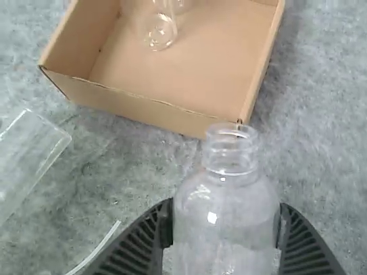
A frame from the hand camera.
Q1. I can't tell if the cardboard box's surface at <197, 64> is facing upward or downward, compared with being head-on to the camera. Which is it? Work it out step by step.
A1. Normal (right, down, forward): [-0.11, -0.42, -0.90]
Result: up

